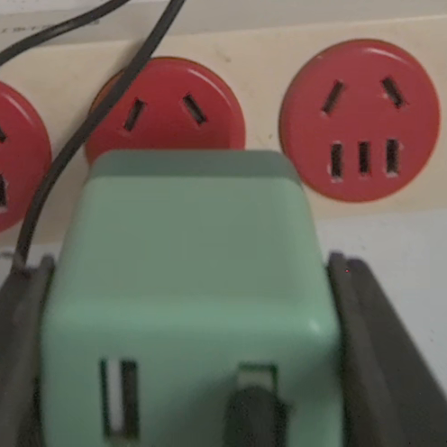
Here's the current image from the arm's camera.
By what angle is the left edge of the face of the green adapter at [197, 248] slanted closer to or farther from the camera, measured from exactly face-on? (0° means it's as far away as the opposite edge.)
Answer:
closer by 1°
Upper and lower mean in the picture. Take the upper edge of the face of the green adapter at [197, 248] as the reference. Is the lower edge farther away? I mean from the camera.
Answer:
no
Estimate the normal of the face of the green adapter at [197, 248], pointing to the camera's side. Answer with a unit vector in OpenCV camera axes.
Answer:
x=0.02, y=-0.87, z=-0.50
